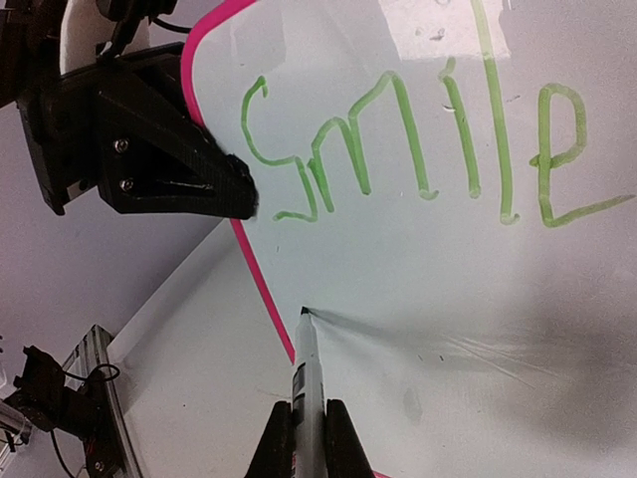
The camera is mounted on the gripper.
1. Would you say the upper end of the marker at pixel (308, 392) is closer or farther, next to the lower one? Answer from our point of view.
Farther.
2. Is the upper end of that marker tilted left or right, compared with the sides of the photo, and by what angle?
Left by 2 deg.
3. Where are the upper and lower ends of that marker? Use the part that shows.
(305, 307) and (311, 477)
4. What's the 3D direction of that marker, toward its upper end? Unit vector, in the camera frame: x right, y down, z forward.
[-0.05, -0.27, 0.96]
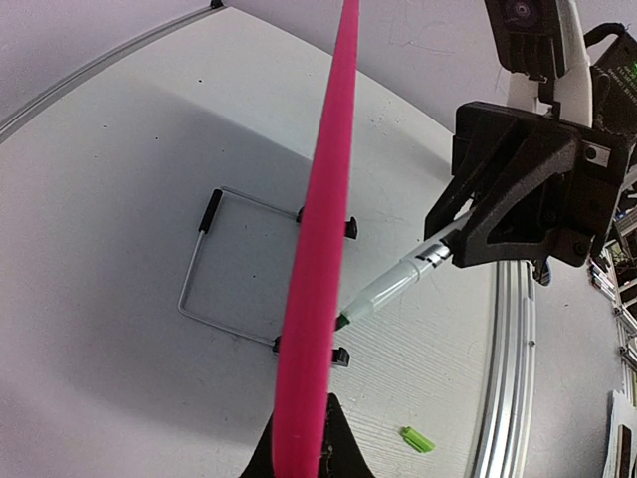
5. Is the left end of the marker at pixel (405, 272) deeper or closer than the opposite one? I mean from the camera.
Closer.
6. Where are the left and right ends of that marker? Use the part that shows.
(336, 328) and (472, 213)
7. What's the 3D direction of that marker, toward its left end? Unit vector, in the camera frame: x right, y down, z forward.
[-0.78, 0.52, -0.34]
